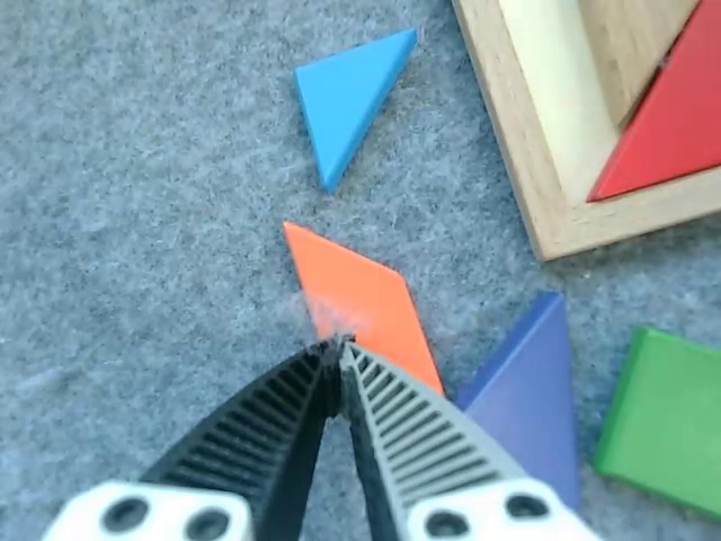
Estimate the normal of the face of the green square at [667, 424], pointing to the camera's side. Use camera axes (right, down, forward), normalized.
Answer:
(-0.18, -0.10, -0.98)
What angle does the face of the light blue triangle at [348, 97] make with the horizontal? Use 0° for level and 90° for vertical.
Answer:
1°
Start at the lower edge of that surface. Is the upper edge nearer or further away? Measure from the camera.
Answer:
Further away
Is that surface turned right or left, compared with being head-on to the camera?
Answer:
Left
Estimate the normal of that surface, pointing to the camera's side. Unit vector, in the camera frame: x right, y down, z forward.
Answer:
(-0.14, -0.07, -0.99)
